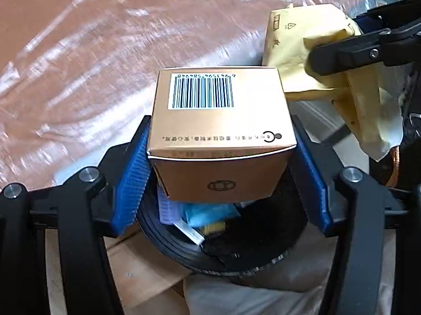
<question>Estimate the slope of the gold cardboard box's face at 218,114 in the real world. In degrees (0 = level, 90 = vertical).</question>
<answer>14°</answer>
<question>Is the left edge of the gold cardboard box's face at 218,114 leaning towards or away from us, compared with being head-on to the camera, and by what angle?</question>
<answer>towards by 1°</answer>
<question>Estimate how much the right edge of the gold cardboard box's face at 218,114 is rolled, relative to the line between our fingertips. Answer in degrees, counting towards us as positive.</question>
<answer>0</answer>
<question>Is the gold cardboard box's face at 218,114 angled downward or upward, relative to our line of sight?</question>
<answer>up</answer>
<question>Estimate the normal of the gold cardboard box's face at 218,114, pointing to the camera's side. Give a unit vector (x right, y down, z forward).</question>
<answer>[0.00, -0.47, -0.88]</answer>
